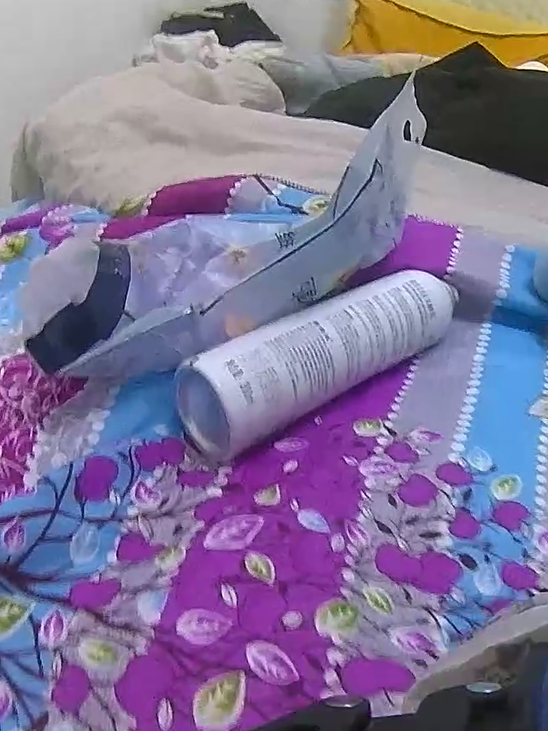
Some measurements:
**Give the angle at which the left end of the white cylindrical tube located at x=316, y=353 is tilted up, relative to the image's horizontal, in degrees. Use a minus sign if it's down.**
-26

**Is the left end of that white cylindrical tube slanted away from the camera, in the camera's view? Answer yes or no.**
no

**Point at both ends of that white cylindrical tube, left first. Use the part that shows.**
x=182, y=423 and x=455, y=292

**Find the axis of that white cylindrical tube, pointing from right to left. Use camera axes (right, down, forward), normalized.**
[-0.76, 0.34, -0.56]

